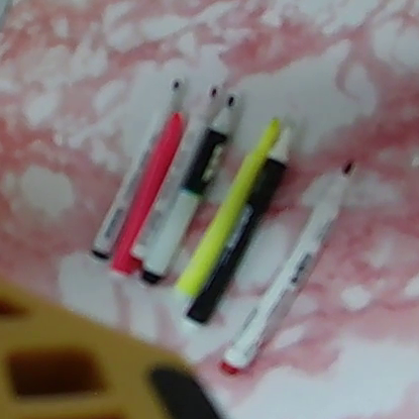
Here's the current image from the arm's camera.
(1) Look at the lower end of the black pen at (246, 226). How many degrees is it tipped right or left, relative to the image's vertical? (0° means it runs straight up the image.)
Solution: left by 26 deg
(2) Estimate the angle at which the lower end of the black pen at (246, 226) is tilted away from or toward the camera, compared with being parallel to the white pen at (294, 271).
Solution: toward the camera by 6 deg
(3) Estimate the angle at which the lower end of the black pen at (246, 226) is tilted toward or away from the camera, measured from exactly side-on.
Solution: 0 deg
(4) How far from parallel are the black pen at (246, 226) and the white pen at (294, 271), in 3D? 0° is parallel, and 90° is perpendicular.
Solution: 6 deg
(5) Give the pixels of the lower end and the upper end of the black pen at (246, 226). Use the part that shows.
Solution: (195, 322) and (291, 127)
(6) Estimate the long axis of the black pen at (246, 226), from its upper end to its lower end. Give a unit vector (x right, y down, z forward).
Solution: x=-0.43, y=0.90, z=-0.01
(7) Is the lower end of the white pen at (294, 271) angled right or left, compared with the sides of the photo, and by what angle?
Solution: left by 29 deg
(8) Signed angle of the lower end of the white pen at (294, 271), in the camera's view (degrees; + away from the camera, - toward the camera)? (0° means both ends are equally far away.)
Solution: 7
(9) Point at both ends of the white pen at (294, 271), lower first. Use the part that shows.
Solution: (229, 374) and (349, 162)
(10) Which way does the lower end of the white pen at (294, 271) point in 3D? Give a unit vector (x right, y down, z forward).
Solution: x=-0.45, y=0.89, z=0.09
